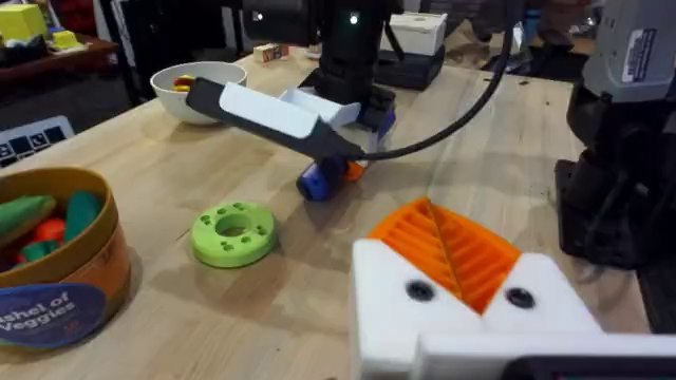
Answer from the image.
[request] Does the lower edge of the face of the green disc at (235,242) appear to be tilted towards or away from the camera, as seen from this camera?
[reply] Towards the camera.
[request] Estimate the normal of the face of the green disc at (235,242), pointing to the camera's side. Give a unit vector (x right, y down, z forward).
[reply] [0.02, -0.81, -0.58]
